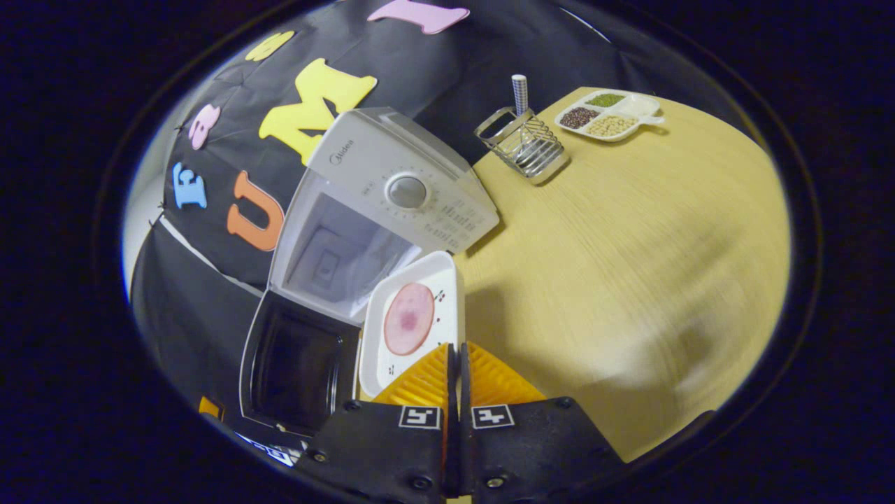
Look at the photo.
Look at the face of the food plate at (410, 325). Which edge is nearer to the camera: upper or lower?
lower
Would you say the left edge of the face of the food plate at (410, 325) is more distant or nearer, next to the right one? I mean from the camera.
more distant
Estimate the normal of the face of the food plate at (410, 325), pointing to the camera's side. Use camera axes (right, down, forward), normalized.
(-0.69, -0.44, -0.58)
